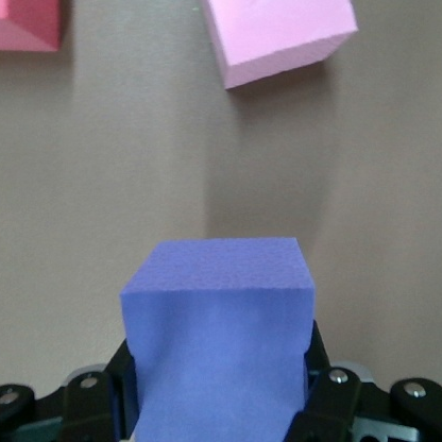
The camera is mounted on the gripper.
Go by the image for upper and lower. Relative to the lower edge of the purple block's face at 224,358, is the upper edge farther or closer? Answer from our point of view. Closer.
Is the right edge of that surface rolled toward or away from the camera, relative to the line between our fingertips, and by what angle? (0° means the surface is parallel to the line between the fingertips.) 0 deg.
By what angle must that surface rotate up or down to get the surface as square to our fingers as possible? 0 deg.
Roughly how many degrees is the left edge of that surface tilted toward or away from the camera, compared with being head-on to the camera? Away by 4 deg.
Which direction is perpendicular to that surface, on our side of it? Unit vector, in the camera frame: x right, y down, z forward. [-0.07, 0.19, -0.98]
